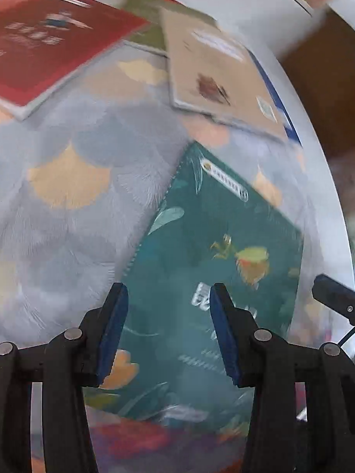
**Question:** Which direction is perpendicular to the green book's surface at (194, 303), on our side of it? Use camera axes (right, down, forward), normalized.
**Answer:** x=0.47, y=-0.23, z=-0.85

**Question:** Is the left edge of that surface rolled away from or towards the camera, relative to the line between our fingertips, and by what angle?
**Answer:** Towards by 25 degrees.

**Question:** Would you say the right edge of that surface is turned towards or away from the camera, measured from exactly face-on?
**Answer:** Away.

